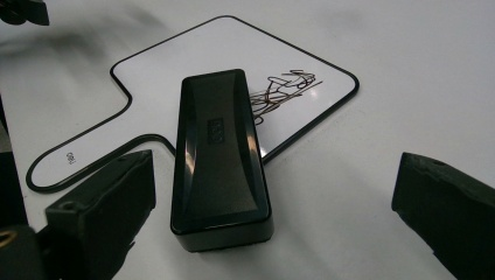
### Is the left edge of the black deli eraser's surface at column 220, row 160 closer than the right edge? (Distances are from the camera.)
No.

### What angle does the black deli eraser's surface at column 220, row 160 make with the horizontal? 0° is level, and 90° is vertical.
1°.

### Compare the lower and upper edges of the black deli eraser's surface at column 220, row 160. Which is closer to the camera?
The lower edge.

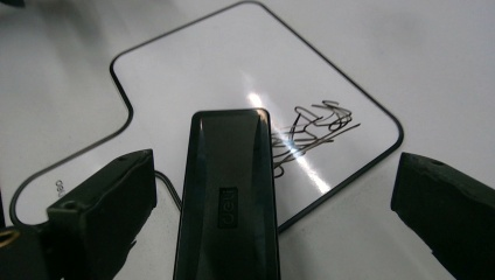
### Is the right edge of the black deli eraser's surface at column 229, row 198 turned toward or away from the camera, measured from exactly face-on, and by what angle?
7° toward the camera.

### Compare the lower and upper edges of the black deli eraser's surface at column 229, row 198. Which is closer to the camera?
The lower edge.

